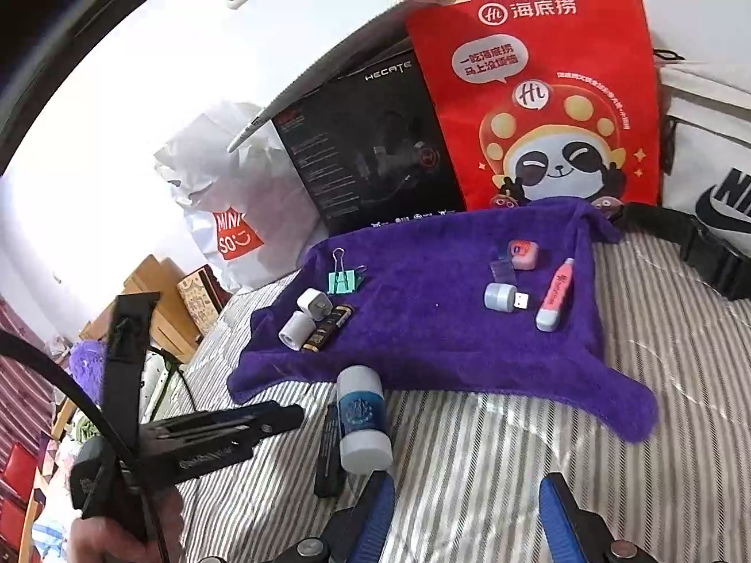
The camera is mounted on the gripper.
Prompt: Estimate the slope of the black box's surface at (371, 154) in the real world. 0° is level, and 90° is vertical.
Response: 90°

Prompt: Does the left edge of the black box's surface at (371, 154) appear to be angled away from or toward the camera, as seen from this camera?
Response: away

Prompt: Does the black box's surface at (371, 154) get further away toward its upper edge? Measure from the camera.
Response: no

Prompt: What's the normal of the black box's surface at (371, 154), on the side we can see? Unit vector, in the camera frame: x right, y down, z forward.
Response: (-0.34, 0.62, -0.70)

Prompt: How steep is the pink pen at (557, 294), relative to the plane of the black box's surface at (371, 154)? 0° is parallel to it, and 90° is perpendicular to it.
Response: 76°

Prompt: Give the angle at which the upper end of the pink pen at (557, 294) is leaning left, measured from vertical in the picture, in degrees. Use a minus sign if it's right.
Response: -21

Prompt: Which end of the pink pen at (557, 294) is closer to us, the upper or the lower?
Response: lower

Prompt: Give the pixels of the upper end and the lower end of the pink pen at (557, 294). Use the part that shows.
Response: (570, 258) and (543, 331)

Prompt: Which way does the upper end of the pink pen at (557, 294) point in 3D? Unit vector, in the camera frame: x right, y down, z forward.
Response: (0.53, -0.65, 0.54)

